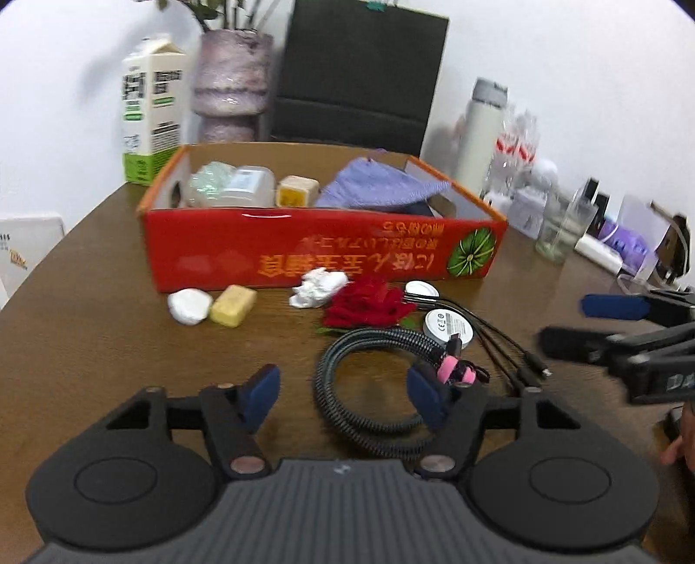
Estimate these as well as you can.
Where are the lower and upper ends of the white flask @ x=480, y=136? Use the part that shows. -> x=465, y=192 and x=493, y=80
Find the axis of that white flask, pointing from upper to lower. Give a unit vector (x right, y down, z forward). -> x=-0.15, y=0.83, z=0.54
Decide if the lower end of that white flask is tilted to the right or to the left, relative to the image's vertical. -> Left.
